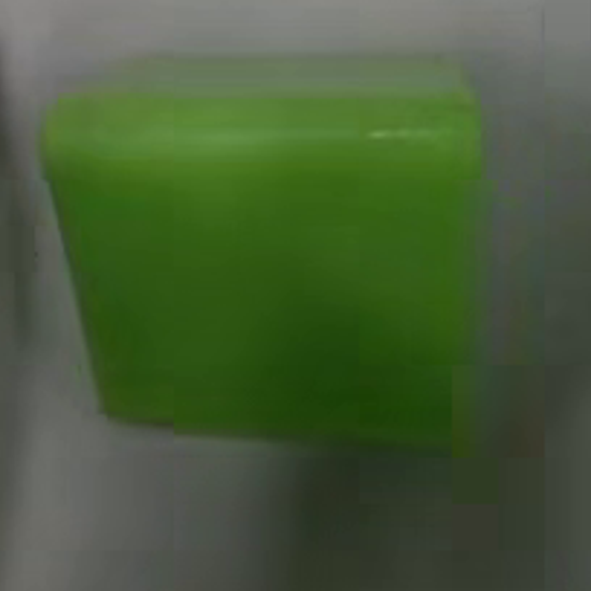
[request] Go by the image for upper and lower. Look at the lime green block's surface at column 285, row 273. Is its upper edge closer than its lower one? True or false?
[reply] True.
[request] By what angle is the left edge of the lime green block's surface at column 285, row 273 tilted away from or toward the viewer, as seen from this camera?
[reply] 8° away.
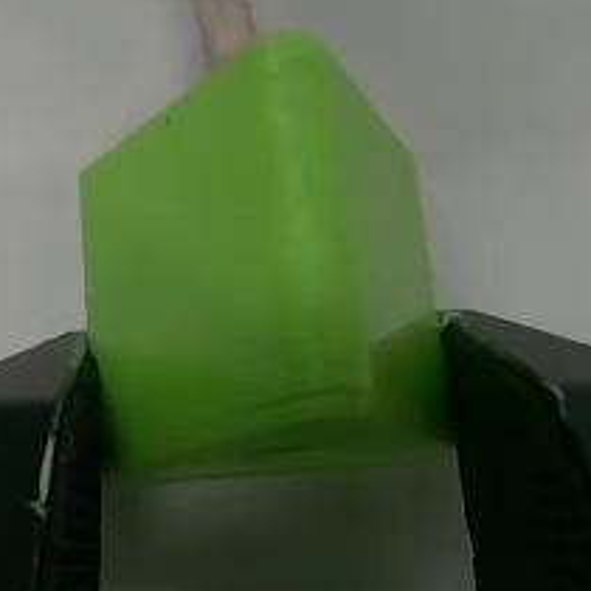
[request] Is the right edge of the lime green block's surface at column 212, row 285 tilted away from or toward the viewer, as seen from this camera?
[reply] Toward.
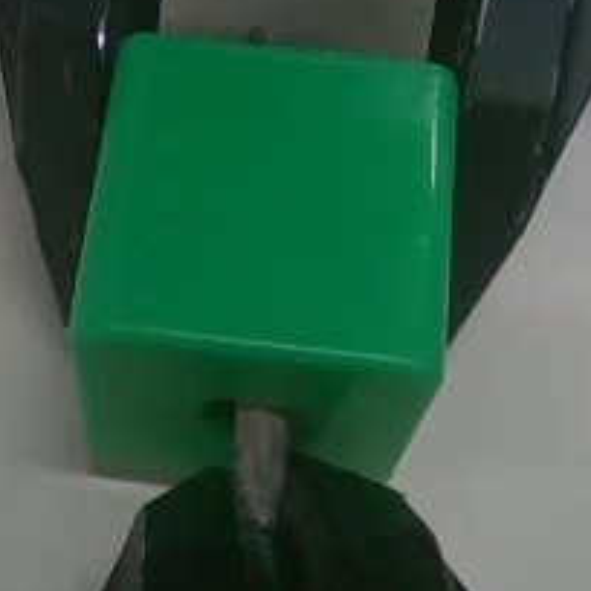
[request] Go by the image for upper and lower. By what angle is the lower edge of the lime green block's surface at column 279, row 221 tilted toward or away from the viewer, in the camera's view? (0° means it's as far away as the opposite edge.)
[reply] 32° toward.
